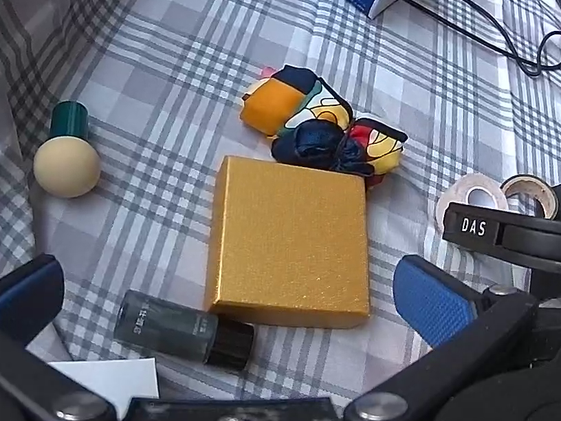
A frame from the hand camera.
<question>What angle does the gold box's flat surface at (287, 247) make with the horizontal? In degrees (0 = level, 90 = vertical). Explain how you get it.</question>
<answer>Normal (right, down, forward): (0.28, -0.38, -0.88)
Up: (0.27, -0.39, -0.88)
Result: 1 degree.</answer>
